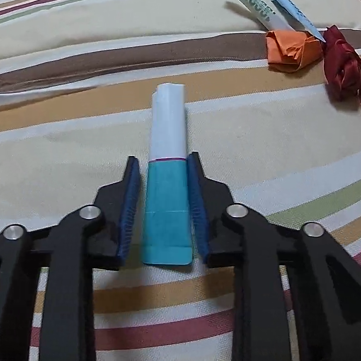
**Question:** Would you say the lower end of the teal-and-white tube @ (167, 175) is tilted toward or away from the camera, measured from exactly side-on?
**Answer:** Toward

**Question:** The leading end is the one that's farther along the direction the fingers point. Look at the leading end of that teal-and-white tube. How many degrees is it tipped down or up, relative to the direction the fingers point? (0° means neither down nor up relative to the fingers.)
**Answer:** Up by 38°

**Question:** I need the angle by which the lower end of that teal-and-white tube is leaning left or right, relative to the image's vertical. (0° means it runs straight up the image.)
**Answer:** Left by 1°

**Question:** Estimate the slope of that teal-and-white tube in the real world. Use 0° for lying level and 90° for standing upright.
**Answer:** 2°

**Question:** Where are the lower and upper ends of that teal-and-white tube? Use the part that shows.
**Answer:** (165, 266) and (169, 83)

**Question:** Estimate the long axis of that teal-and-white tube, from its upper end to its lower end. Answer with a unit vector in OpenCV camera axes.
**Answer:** [0.01, 0.95, -0.32]

